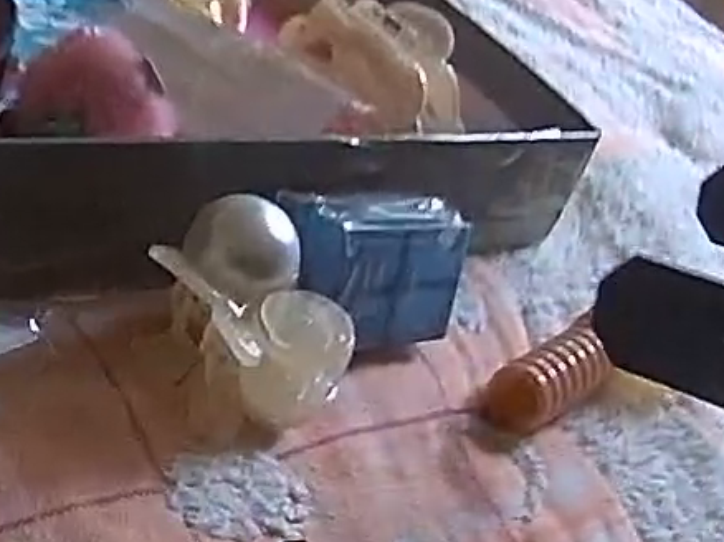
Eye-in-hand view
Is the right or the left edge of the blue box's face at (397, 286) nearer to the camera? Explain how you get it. Normal (right, down, forward): [0.64, 0.37, -0.67]
Result: left
